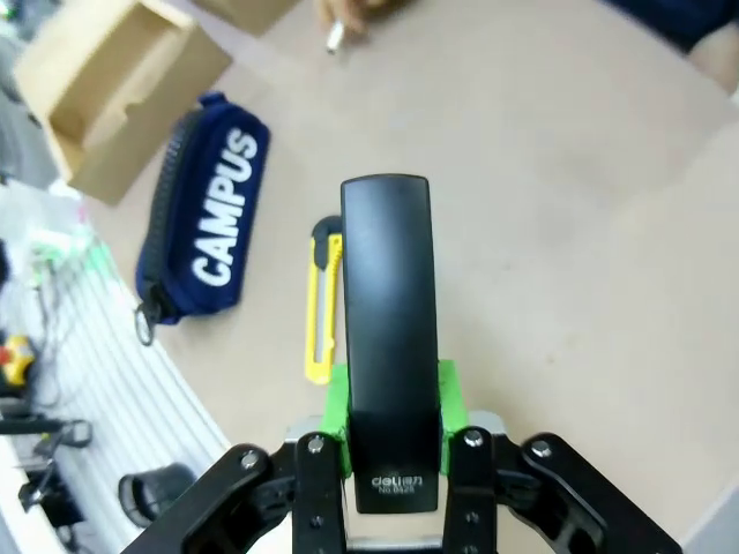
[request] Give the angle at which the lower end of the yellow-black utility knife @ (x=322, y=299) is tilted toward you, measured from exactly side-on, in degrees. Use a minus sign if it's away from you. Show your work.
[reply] Ends: lower (x=319, y=384); upper (x=327, y=214)
Axis, upper to lower (right, down, forward): [-0.04, 0.99, -0.10]
Result: 2
